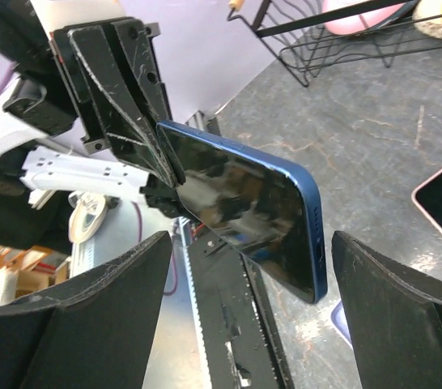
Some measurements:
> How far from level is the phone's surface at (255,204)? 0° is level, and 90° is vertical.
50°
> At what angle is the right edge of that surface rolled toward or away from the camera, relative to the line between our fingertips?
53° toward the camera
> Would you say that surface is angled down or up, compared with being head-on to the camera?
down
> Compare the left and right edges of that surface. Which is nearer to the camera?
the right edge
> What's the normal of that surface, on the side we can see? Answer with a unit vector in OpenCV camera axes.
x=-0.84, y=0.40, z=-0.37
